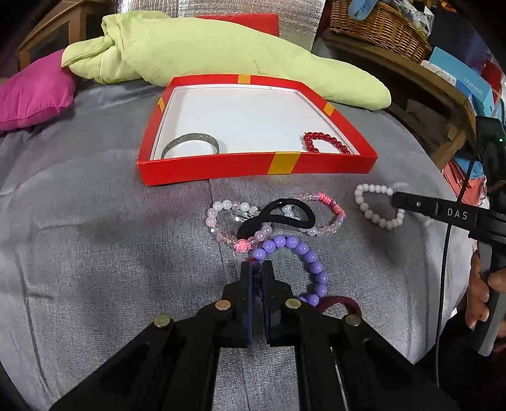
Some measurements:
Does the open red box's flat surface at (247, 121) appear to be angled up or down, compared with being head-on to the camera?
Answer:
up
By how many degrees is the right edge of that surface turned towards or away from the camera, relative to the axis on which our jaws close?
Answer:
away from the camera by 6 degrees
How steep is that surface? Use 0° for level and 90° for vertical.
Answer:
2 degrees
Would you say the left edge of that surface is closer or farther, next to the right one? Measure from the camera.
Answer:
closer
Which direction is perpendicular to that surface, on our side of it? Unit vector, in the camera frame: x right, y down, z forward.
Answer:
[0.12, -0.60, -0.79]
